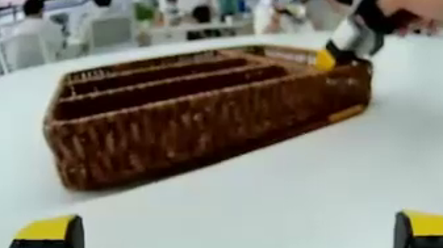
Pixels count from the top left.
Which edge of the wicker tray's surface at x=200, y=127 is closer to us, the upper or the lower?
The upper edge.
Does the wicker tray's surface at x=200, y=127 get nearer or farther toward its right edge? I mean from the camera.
Farther.
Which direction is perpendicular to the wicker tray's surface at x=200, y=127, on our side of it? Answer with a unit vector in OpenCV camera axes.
x=0.47, y=0.27, z=-0.84
